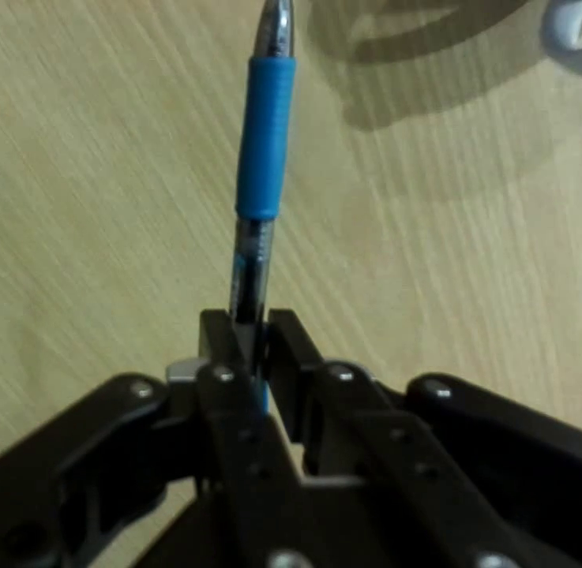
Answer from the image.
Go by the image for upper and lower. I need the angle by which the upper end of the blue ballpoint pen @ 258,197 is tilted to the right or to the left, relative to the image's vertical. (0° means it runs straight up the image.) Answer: 6 degrees to the right
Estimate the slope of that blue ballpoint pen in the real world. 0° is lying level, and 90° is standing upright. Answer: 15 degrees
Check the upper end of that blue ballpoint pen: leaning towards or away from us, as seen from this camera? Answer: towards us
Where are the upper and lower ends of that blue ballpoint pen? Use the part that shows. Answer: 280,0 and 239,374
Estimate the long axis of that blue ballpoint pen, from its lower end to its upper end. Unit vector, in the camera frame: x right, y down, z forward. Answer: (0.12, -0.94, -0.31)
